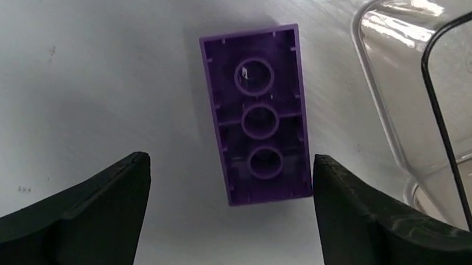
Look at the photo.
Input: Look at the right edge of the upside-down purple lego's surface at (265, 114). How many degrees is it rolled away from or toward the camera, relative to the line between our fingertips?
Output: 0°
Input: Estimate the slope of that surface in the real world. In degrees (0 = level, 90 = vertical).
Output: 6°
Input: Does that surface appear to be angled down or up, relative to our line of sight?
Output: down
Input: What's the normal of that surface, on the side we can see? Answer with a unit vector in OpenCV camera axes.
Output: x=-0.03, y=0.29, z=-0.96
